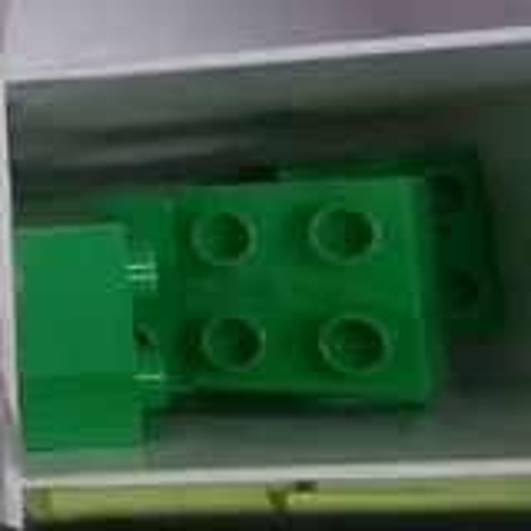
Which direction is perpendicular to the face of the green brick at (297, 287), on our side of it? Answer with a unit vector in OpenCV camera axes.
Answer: [-0.11, 0.04, -0.99]
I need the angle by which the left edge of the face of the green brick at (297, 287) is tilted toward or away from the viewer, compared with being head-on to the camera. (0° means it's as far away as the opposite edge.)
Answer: 5° away
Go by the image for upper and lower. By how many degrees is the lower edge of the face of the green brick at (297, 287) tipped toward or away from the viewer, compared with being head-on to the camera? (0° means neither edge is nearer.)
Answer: 3° away
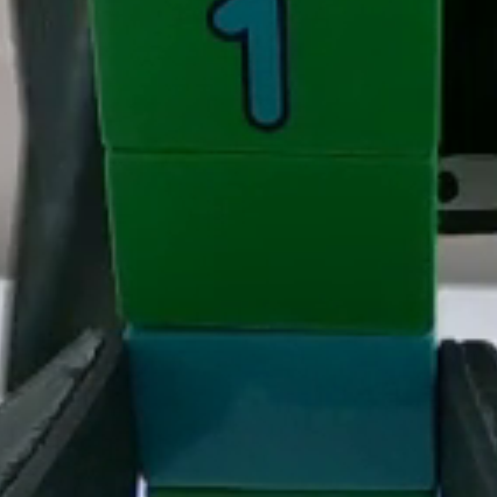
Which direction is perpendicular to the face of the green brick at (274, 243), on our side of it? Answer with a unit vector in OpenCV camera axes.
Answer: [-0.14, 0.46, -0.88]
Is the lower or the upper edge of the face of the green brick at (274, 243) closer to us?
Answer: Upper
